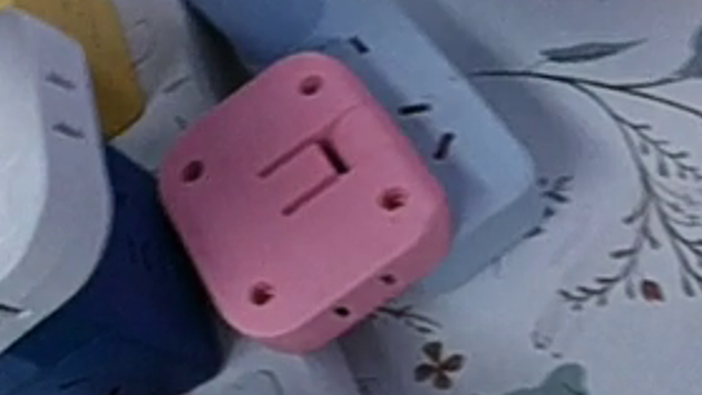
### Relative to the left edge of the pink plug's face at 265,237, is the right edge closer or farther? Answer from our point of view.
closer

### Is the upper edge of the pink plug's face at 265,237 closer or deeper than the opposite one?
deeper

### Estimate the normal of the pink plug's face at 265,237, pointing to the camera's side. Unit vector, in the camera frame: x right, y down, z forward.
x=-0.31, y=-0.42, z=-0.85

